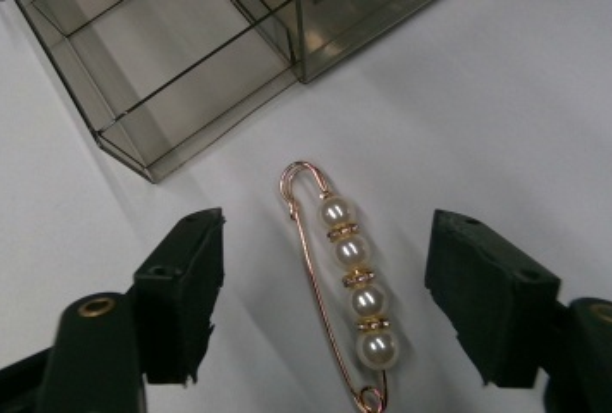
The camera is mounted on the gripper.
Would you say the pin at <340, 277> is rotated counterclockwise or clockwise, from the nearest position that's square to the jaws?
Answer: CCW
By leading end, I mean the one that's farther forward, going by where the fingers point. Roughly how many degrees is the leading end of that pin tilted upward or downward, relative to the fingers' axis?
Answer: 52 degrees up
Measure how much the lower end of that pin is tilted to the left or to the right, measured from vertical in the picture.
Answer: 19 degrees right
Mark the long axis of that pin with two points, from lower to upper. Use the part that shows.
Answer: <385, 411> and <300, 160>
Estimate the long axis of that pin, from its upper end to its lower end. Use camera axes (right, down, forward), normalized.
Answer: x=0.30, y=0.90, z=-0.32
